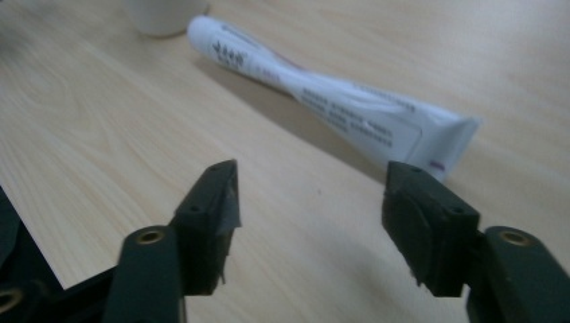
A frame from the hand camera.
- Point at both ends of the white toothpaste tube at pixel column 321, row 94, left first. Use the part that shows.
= column 189, row 24 and column 454, row 165
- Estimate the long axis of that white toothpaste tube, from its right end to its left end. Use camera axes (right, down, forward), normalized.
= (-0.75, -0.52, 0.42)
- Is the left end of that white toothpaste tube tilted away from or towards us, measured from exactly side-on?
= away
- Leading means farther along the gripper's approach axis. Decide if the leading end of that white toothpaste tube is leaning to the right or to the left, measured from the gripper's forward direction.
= left
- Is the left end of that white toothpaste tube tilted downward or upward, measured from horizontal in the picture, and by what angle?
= up by 28 degrees
